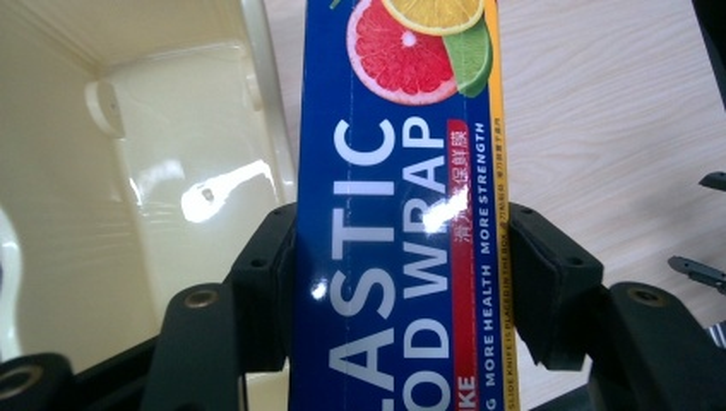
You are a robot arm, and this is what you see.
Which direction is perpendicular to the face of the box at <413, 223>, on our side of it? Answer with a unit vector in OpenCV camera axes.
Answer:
x=0.01, y=-0.20, z=-0.98
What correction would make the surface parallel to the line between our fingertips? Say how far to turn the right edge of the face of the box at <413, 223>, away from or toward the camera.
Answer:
Turn it 1° toward the camera
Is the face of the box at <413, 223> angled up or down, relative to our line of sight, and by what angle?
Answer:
9° up
